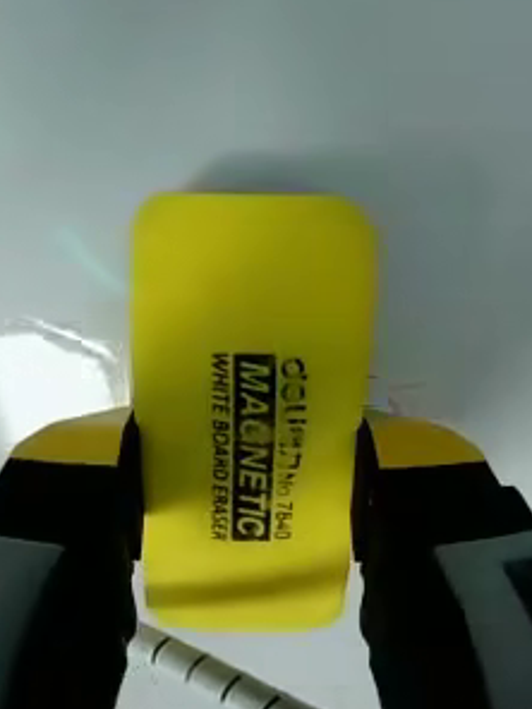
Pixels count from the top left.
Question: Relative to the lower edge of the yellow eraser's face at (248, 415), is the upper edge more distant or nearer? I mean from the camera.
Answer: nearer

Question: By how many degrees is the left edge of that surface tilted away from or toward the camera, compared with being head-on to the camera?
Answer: 0°

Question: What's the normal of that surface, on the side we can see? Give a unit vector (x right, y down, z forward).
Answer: [0.04, 0.26, -0.96]

